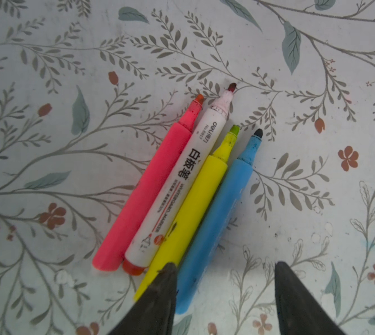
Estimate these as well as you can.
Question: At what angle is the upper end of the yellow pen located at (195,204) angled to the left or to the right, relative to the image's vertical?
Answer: right by 29 degrees

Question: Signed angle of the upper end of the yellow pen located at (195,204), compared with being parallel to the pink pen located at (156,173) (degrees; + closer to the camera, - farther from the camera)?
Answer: 1

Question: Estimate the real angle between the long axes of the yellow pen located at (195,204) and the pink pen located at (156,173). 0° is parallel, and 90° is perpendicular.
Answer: 1 degree

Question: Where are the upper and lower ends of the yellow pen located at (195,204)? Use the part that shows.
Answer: (238,126) and (140,303)

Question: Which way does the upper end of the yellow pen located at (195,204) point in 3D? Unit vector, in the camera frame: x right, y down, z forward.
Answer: [0.51, -0.86, 0.03]

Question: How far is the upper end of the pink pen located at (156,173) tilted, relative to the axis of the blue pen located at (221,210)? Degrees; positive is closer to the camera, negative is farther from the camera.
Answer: -1

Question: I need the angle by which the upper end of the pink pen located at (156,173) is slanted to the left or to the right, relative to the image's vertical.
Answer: right by 30 degrees

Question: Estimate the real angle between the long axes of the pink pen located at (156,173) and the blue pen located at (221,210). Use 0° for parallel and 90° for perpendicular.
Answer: 1 degree

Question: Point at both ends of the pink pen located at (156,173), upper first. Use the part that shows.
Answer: (202,95) and (99,270)

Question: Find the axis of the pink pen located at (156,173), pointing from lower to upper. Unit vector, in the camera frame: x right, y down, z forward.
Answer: [0.50, -0.86, 0.05]

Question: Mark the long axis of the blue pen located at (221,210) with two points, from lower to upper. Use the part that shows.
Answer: (171,310) and (261,129)

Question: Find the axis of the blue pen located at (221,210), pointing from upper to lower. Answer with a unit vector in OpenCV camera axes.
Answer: [-0.49, 0.87, -0.03]

